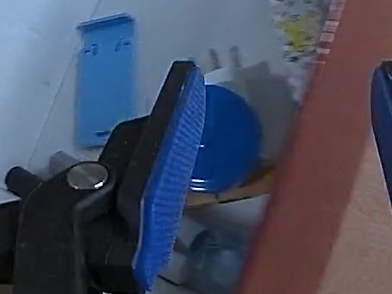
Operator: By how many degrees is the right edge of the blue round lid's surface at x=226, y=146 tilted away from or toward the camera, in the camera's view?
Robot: toward the camera by 19°
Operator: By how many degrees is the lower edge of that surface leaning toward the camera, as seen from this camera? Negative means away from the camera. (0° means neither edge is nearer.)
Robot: 7
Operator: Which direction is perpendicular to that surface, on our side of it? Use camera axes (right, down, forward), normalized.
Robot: x=-0.38, y=-0.12, z=-0.92
